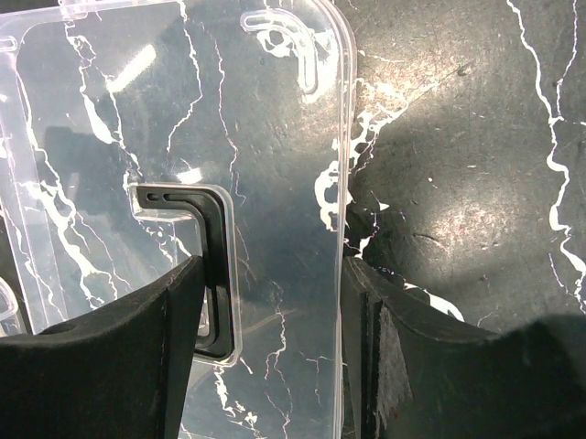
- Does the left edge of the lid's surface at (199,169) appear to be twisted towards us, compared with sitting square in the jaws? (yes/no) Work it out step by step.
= Normal (right, down, forward): [-0.24, 0.22, -0.94]
Line between the fingertips: [1.00, 0.00, 0.03]
Result: no
